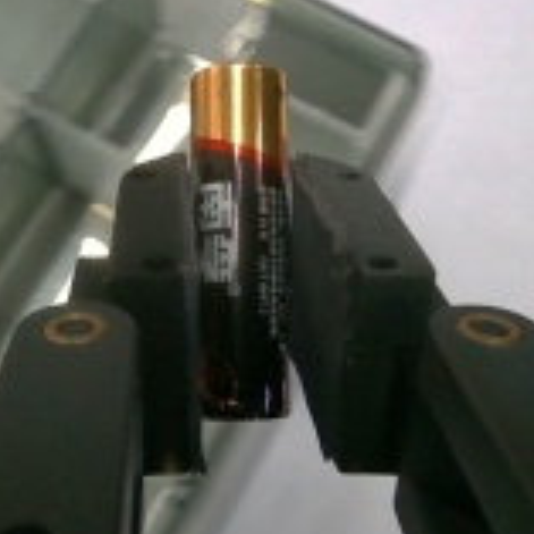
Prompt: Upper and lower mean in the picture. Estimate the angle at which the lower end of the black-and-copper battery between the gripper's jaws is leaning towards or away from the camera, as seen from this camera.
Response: 0 degrees.

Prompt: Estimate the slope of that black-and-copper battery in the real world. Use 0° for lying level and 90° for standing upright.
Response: 16 degrees.

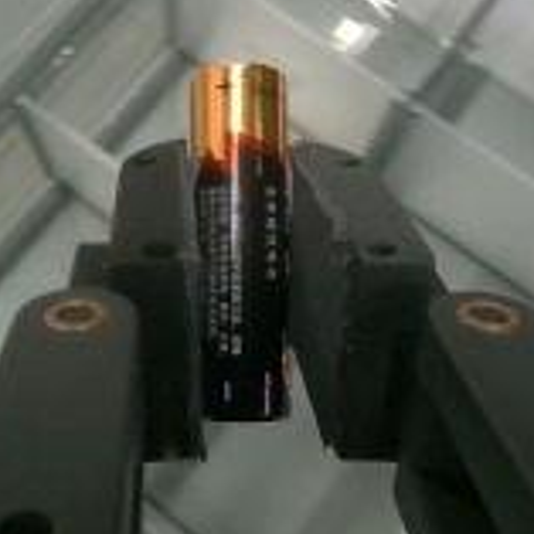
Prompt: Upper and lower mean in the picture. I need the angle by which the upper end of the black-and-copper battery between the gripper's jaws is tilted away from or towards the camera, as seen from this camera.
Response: 7 degrees away.

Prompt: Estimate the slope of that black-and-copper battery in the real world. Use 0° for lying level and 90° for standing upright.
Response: 11 degrees.

